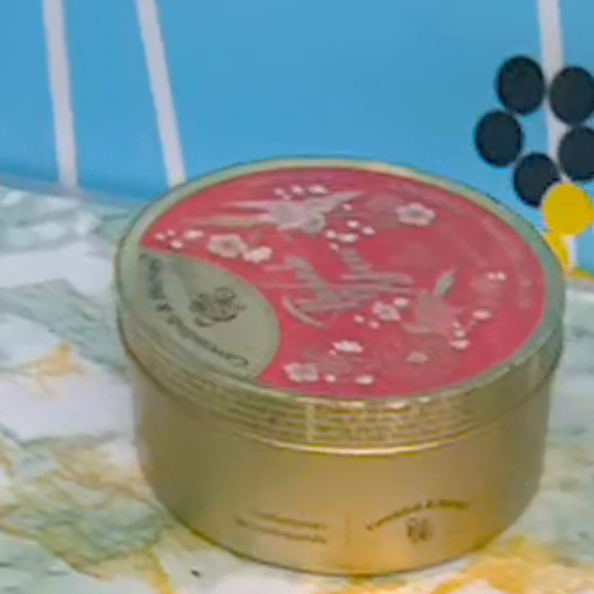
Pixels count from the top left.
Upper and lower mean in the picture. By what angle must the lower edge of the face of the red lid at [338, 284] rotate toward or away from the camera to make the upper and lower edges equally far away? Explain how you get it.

Normal (right, down, forward): x=0.00, y=-0.87, z=-0.49
Result: turn it 61° away from the camera

